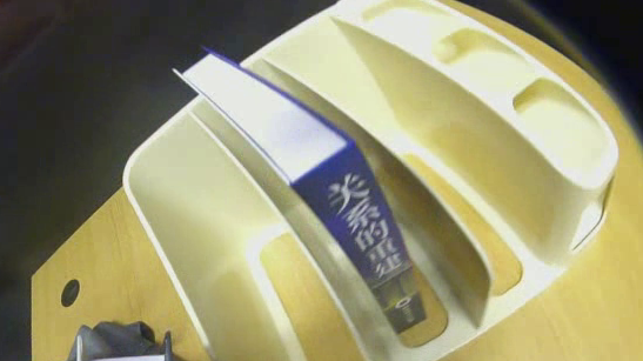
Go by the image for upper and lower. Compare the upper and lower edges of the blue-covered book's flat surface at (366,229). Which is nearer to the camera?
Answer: the upper edge
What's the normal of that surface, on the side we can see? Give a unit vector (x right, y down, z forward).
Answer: x=0.45, y=0.55, z=-0.70
